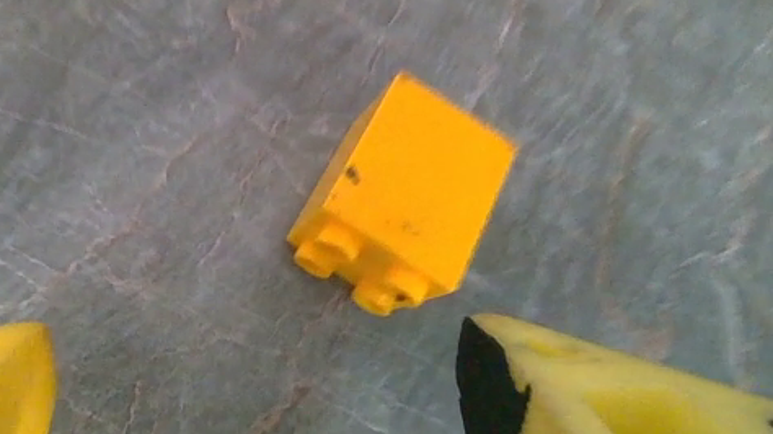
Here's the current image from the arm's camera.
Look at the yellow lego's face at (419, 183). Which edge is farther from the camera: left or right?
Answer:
the right edge
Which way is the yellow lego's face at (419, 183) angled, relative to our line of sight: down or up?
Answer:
up
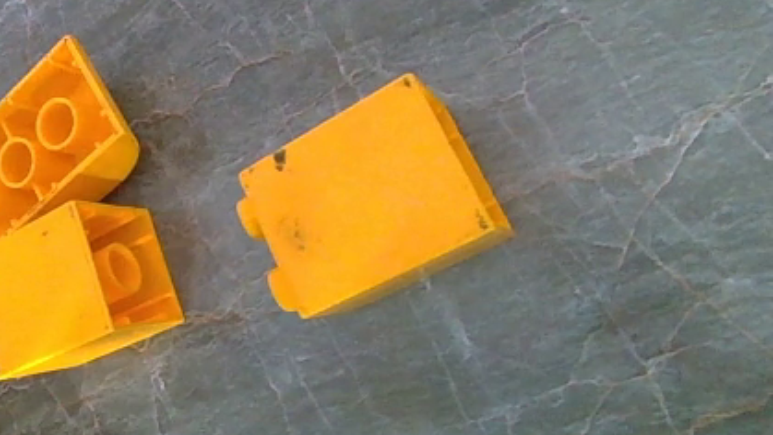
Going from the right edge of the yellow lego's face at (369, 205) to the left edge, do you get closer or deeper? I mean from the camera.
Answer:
deeper
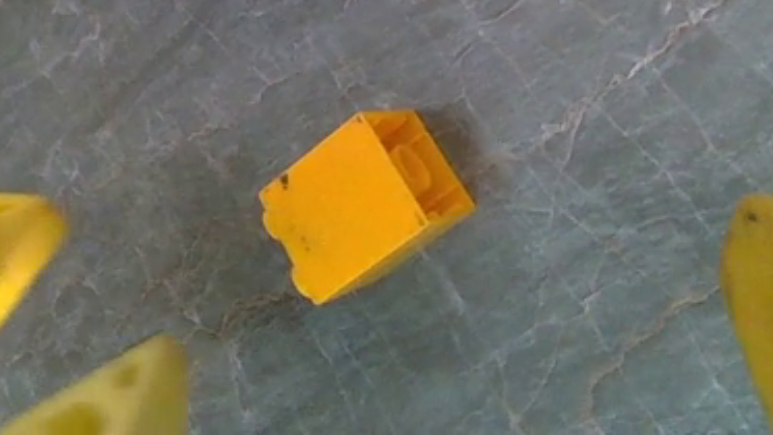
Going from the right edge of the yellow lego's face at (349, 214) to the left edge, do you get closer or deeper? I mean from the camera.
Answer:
deeper
